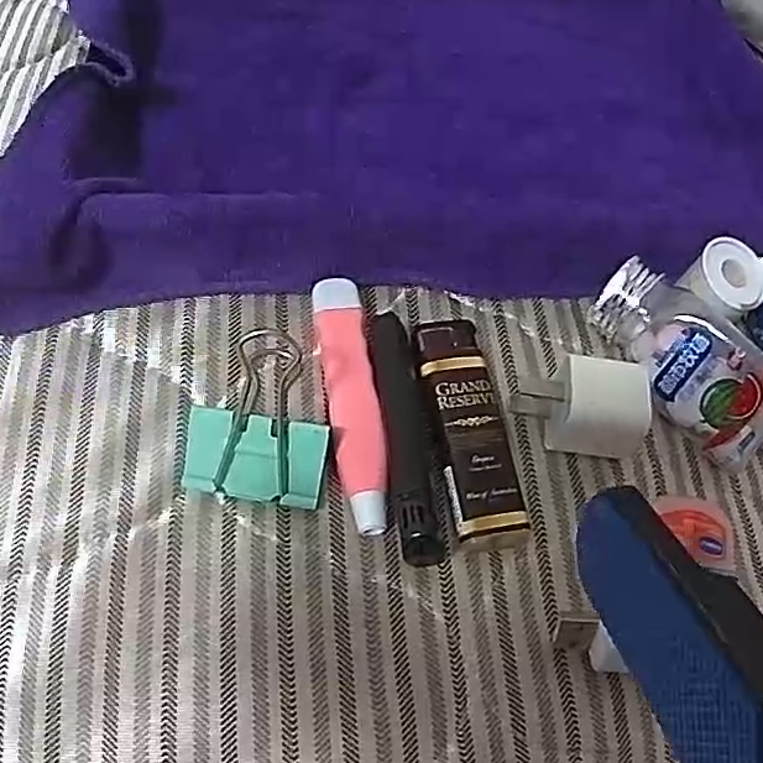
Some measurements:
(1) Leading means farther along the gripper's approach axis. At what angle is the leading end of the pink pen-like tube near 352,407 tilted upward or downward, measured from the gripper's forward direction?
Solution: Upward by 38 degrees.
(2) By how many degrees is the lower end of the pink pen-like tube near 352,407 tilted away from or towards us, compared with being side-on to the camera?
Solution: Towards us by 26 degrees.
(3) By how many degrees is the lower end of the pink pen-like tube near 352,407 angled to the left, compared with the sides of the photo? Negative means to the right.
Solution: -10
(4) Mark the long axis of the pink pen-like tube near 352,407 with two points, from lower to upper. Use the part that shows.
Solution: 373,535 and 330,278
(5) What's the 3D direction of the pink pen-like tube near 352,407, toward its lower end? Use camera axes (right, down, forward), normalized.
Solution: [0.17, 0.88, -0.45]
